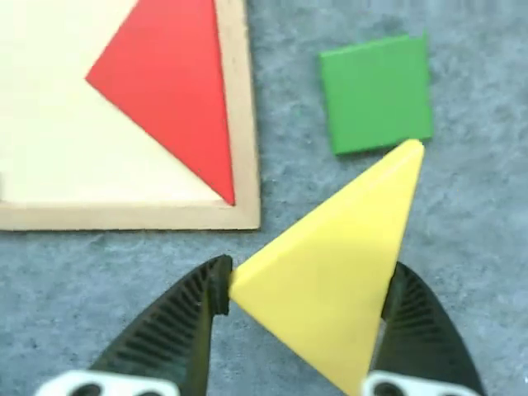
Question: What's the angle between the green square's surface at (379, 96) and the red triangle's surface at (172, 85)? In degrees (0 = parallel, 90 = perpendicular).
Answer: 1°

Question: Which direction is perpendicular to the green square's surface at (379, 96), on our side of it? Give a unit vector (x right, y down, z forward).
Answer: [-0.10, 0.33, -0.94]

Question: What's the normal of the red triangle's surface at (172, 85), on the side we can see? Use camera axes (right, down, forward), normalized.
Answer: [-0.08, 0.33, -0.94]

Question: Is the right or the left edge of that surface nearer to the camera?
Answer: The right edge

